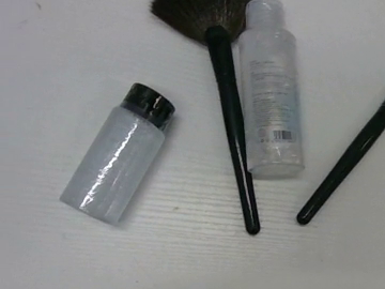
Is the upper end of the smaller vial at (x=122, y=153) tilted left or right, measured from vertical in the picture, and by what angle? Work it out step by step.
Ends: upper (x=156, y=92); lower (x=88, y=215)
Result: right by 29 degrees
